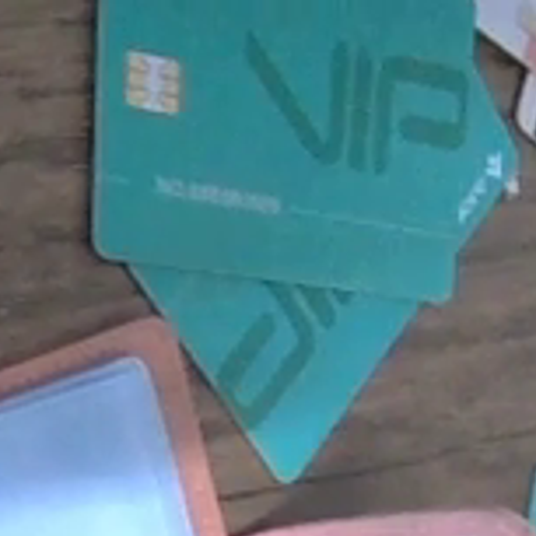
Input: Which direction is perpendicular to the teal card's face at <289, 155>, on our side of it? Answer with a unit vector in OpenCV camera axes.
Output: [0.69, -0.13, -0.71]
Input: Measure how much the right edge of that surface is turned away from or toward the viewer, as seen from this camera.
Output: Away by 45°
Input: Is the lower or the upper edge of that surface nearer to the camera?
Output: Lower
